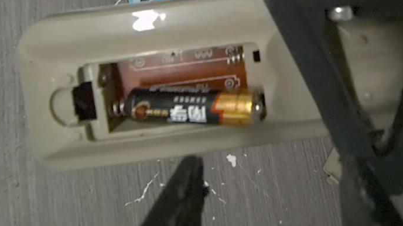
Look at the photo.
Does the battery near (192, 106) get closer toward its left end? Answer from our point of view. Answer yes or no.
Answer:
No
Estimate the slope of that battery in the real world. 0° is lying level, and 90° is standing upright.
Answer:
24 deg
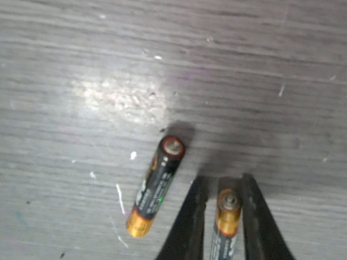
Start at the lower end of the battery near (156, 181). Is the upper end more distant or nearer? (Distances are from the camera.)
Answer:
Nearer
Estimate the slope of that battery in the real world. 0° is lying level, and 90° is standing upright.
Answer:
9 deg
